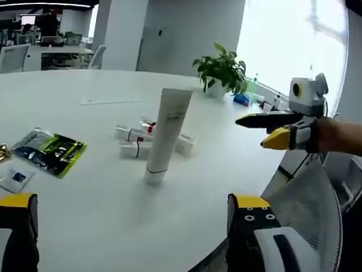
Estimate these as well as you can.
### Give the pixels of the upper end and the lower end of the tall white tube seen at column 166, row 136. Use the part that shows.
column 179, row 87 and column 151, row 183

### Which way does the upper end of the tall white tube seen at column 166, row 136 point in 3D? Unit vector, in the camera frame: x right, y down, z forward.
x=0.28, y=-0.86, z=-0.43

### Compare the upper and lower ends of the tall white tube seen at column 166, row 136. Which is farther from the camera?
Lower.

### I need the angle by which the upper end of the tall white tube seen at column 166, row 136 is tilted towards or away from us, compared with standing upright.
2 degrees away.

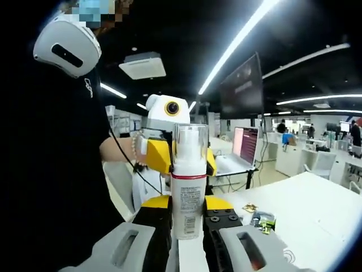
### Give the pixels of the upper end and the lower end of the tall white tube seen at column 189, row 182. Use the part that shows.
column 190, row 124 and column 187, row 239

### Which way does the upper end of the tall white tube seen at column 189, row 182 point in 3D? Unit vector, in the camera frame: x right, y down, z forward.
x=0.01, y=-1.00, z=-0.01

